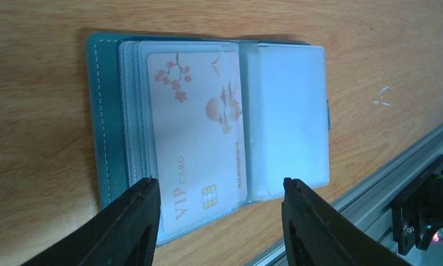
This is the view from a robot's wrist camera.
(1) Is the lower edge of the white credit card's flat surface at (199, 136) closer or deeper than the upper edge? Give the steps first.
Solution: Normal (right, down, forward): x=0.60, y=0.14, z=-0.79
Result: Deeper.
